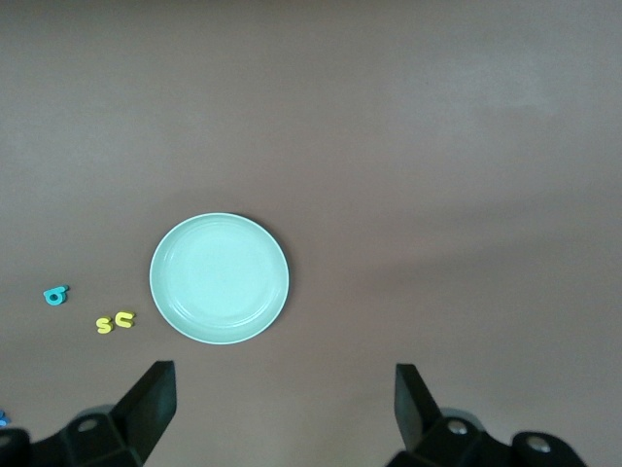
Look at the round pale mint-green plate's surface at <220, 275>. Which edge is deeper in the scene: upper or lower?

lower

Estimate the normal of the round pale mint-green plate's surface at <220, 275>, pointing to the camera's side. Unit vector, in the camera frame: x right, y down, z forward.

[0.07, 0.18, -0.98]

